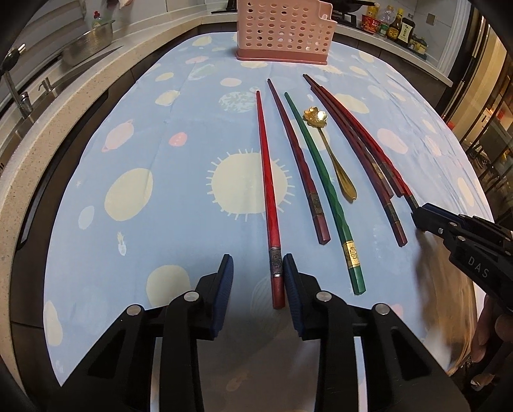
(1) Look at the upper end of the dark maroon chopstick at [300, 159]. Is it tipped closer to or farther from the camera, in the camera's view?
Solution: Farther from the camera
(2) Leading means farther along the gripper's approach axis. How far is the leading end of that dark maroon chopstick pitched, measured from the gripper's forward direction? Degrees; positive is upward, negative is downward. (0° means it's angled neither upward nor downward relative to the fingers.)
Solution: 46
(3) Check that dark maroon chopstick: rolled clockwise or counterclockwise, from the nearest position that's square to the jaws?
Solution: Counterclockwise
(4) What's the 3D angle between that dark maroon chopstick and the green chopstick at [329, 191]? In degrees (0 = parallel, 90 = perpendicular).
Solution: 1°
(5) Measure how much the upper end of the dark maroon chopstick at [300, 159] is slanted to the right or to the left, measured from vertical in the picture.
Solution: To the left by 19°
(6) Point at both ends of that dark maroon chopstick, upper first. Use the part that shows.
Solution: [268, 78] and [325, 243]
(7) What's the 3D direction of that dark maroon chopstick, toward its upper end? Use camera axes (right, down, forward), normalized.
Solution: x=-0.13, y=-0.87, z=0.48
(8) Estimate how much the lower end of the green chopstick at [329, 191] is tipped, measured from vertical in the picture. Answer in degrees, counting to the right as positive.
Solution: 20
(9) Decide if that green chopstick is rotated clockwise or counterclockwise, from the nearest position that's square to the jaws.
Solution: Counterclockwise
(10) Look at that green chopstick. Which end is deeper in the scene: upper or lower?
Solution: The upper end
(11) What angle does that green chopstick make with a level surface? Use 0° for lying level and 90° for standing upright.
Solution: 0°
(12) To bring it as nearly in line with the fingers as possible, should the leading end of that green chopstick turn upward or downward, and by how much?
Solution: Turn it downward by 47°
